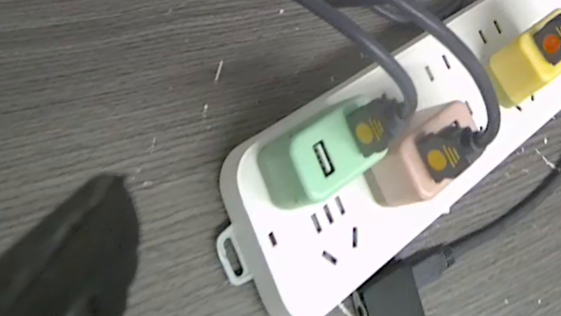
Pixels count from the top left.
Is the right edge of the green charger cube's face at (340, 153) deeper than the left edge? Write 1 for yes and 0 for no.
1
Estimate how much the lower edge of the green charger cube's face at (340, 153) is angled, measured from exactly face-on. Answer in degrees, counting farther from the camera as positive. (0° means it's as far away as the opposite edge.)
1
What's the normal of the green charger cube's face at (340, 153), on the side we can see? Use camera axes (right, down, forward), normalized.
[0.22, 0.02, -0.98]
